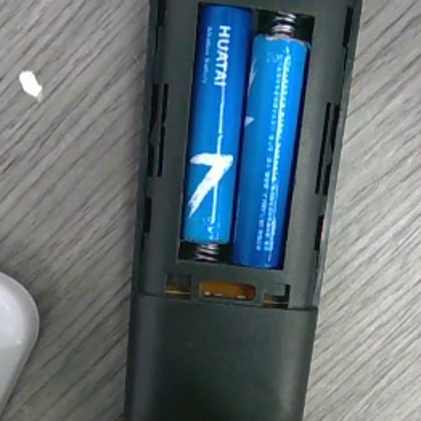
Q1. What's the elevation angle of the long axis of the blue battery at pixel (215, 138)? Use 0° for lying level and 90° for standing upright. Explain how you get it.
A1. Ends: upper (225, 6); lower (207, 254)
Axis, lower to upper (right, down, forward): [0.08, -1.00, 0.03]
Up: [0.06, 0.04, -1.00]
Result: 4 degrees

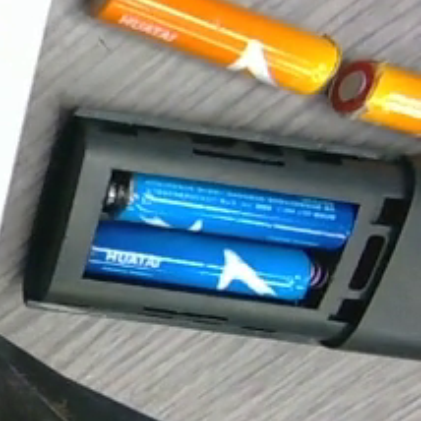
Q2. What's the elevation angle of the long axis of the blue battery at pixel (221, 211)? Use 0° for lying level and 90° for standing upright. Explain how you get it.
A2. Ends: left (106, 193); right (352, 231)
Axis, right to left (right, down, forward): [-0.87, -0.16, -0.46]
Up: [0.44, 0.32, -0.84]
Result: 3 degrees

